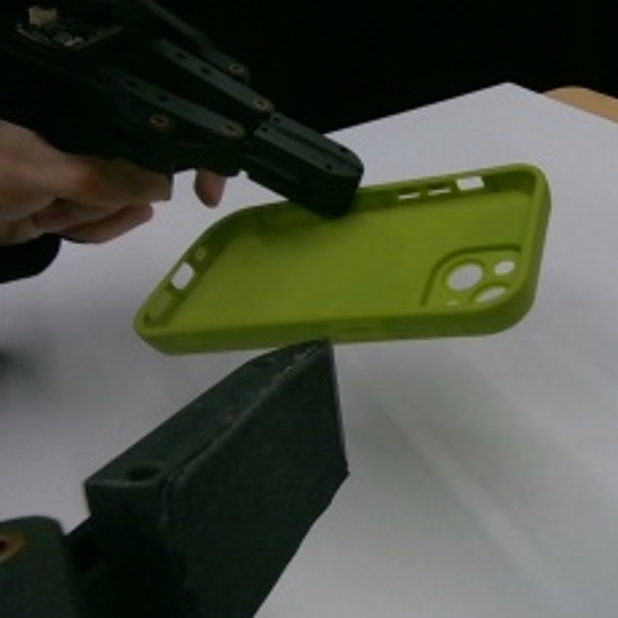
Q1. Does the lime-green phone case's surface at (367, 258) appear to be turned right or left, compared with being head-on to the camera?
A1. left

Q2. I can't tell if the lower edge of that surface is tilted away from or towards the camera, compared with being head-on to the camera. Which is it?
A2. towards the camera

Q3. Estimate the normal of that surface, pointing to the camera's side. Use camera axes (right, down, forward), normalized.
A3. [-0.50, -0.66, -0.56]

